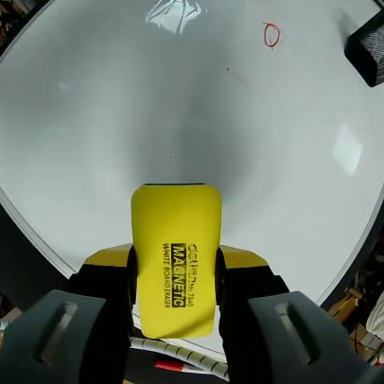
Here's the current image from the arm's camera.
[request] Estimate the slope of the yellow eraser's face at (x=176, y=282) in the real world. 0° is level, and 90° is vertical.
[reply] 4 deg
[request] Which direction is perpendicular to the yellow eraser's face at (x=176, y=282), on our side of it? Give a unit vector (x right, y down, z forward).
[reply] [0.11, 0.06, -0.99]
